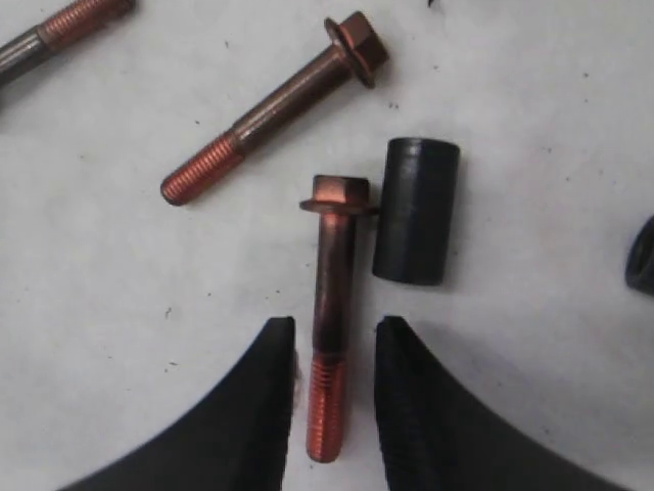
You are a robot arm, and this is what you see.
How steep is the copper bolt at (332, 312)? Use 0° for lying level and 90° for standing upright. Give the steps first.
Ends: upper (341, 177); lower (322, 462)
Axis, lower to upper (right, down, forward): x=0.06, y=-0.99, z=-0.15
Up: x=-0.27, y=0.02, z=-0.96
Result: 6 deg
